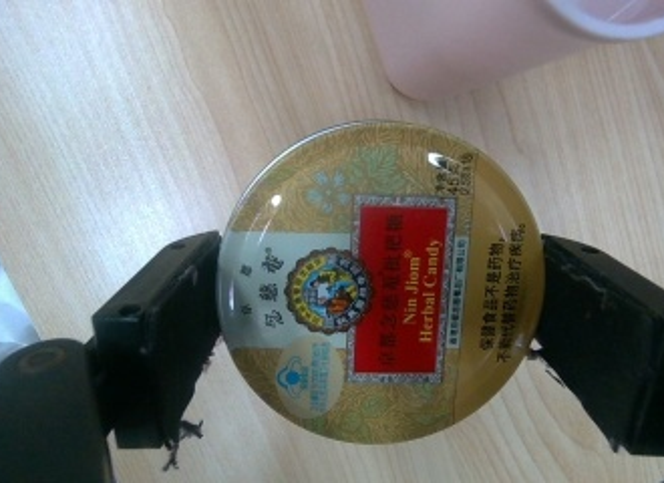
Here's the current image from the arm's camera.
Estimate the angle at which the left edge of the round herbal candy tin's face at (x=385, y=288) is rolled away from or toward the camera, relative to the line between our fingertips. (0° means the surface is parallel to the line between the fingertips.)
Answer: toward the camera by 2°
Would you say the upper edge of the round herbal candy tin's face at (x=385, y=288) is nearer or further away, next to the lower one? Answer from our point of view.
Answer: nearer
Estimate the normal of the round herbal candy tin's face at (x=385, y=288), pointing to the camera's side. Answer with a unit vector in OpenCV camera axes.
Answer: [0.05, 0.19, -0.98]
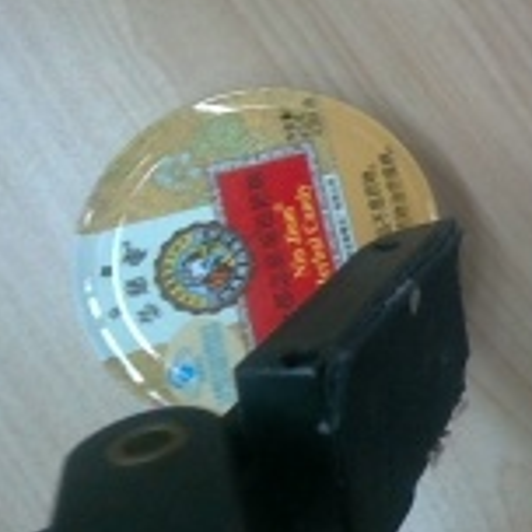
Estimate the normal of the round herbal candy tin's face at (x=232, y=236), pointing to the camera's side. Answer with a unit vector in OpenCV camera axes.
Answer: [-0.31, -0.15, -0.94]
